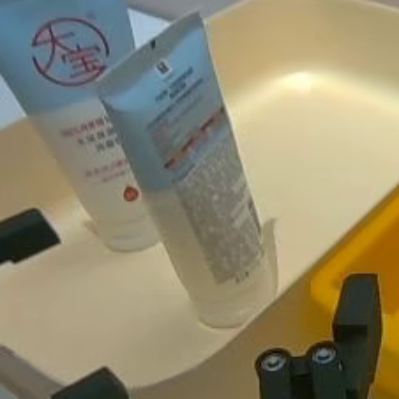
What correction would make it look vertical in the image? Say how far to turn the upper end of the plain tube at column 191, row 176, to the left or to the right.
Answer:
Turn it 20° right
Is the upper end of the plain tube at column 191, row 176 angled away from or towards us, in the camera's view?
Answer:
Towards
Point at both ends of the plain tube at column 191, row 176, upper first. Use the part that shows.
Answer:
column 137, row 25 and column 245, row 322
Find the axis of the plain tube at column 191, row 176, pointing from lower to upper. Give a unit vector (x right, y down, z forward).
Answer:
[-0.28, -0.81, -0.51]
